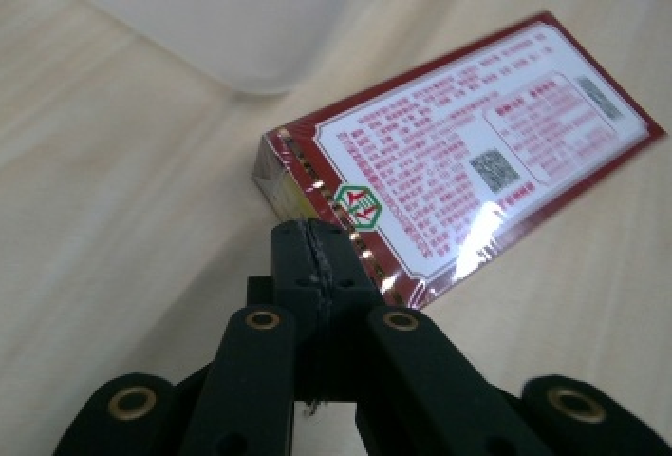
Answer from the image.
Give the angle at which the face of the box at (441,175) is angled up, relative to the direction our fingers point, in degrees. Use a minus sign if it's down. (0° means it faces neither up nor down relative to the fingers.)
36

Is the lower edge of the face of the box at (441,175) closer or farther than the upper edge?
closer

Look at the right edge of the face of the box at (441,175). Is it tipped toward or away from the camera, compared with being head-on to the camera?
away

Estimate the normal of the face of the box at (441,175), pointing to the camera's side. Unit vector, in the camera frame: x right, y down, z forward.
(0.34, -0.31, -0.89)

